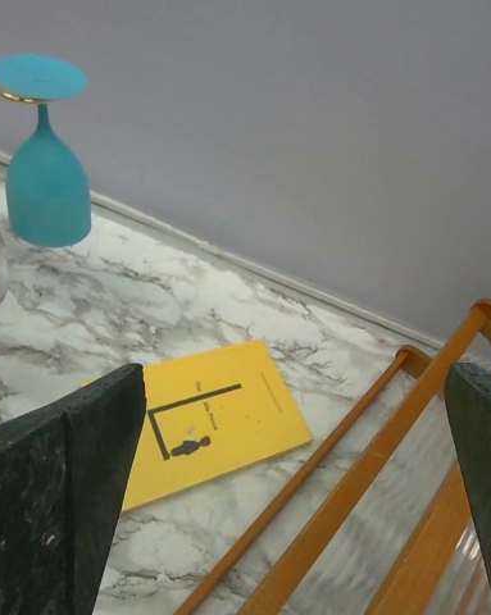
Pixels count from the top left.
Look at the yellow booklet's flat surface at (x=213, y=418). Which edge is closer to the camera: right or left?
left
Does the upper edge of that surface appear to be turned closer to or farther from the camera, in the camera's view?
farther
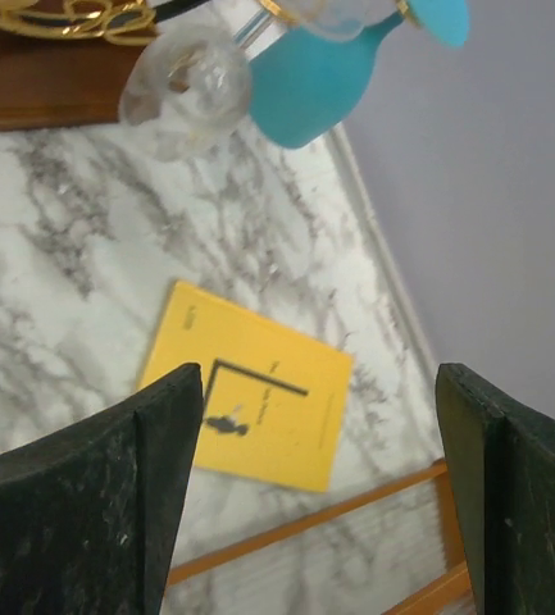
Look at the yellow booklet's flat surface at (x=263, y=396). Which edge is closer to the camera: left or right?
left
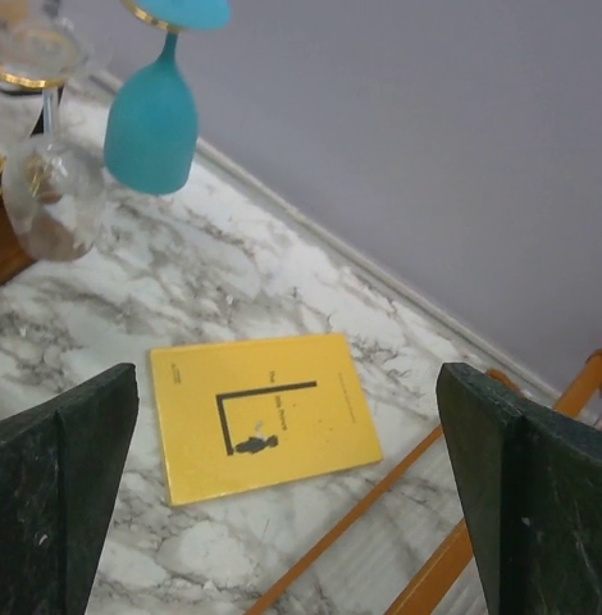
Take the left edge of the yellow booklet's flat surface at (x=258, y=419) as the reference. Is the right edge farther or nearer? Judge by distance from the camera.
farther
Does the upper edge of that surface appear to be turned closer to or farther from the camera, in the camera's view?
farther
